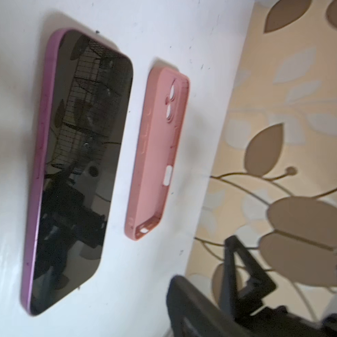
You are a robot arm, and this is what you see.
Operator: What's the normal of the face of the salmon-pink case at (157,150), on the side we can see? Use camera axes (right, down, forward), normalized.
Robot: x=0.93, y=0.23, z=-0.29
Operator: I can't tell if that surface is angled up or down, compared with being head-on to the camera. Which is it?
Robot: down
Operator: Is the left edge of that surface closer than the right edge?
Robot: yes
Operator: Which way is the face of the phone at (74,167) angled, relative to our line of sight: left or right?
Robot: right
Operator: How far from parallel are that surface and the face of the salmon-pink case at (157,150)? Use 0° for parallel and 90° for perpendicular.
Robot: 1°
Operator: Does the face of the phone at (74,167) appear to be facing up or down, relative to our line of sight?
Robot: down
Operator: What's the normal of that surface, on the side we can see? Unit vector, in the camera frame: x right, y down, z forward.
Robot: x=0.92, y=0.23, z=-0.31
